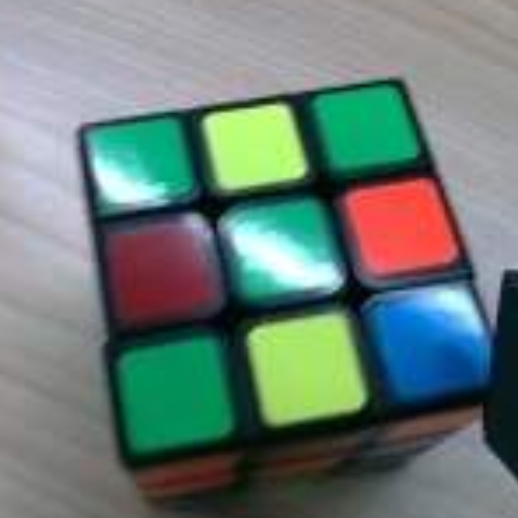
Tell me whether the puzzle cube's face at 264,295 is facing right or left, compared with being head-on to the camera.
Right.
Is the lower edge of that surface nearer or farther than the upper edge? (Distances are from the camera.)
Nearer.
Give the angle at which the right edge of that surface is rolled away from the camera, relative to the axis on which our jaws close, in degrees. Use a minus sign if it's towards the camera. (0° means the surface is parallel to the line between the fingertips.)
0
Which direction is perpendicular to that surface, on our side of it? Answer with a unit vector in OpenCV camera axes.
[0.14, -0.39, -0.91]
